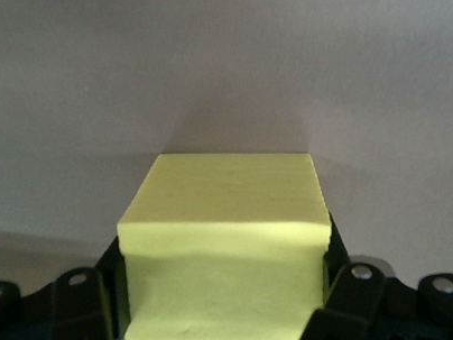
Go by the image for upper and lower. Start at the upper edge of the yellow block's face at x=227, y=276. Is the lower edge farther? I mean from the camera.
Yep.

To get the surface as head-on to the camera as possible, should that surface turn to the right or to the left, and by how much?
Turn it to the right by 6°.

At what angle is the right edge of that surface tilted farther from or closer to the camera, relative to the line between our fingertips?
Closer to the camera by 2°.

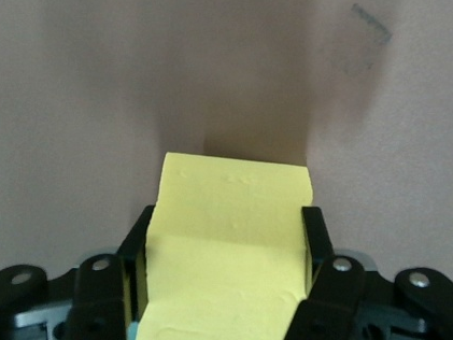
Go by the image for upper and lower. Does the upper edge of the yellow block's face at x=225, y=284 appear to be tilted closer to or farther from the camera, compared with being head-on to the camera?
Closer to the camera.

